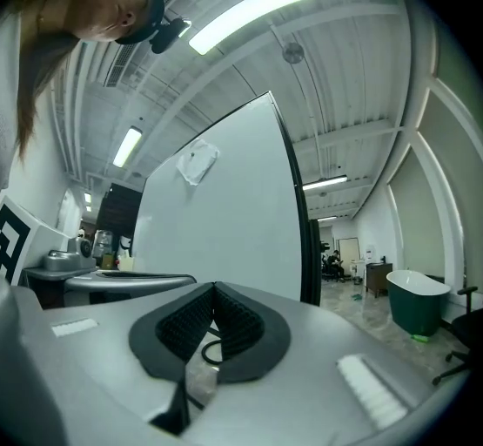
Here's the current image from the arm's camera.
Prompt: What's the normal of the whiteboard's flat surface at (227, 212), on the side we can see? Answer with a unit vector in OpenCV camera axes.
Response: [-0.51, -0.21, -0.83]

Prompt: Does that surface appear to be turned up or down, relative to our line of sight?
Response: up

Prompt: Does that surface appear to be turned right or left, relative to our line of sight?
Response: left

